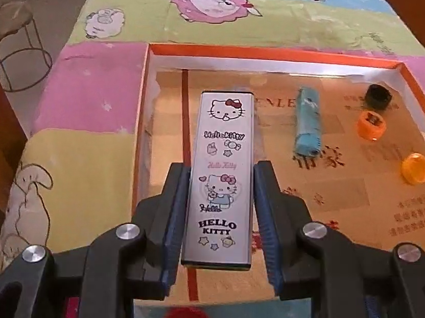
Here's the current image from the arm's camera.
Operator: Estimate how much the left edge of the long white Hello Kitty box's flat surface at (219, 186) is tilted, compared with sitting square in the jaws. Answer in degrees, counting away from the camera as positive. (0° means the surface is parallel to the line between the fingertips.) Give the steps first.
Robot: Normal (right, down, forward): x=-0.01, y=-0.44, z=-0.90
Line between the fingertips: x=1.00, y=0.01, z=-0.02
Result: 0
